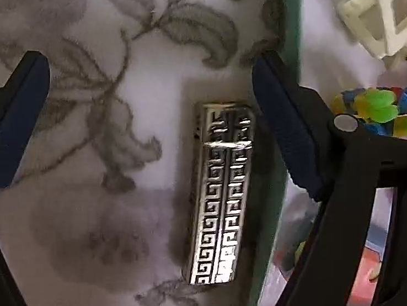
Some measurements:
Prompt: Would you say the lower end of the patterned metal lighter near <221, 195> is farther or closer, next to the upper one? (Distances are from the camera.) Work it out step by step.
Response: Ends: lower <213, 287>; upper <224, 102>
Axis, upper to lower (right, down, forward): (-0.01, 0.97, 0.23)
Result: Farther

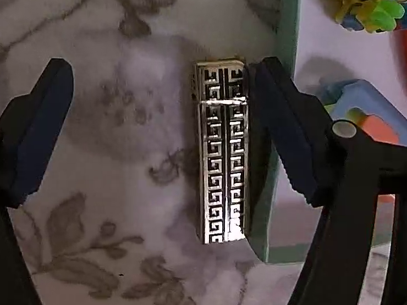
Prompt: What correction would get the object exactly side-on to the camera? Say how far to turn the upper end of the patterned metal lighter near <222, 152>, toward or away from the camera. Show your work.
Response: Ends: upper <217, 60>; lower <224, 242>
Axis, lower to upper (right, down, forward): (-0.06, -0.95, -0.31)
Result: Turn it 20 degrees away from the camera

